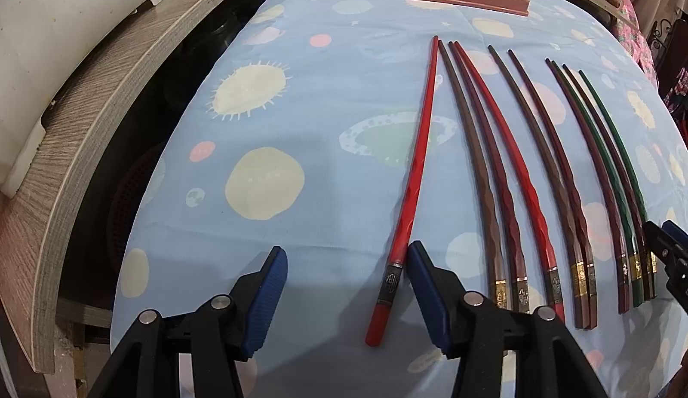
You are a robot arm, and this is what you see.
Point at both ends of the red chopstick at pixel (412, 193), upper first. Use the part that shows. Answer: (435, 36) and (371, 346)
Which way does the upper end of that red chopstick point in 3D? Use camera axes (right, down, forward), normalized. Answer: x=0.30, y=-0.87, z=0.38
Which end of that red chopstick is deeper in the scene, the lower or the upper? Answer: Upper
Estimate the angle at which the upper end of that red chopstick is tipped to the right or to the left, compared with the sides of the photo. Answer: Right by 12 deg
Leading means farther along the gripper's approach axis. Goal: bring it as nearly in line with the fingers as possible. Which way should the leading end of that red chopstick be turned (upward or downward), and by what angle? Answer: Turn it down by 47 deg
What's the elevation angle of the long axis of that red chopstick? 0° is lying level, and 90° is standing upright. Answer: 0 deg
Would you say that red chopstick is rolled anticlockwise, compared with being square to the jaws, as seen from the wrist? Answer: No
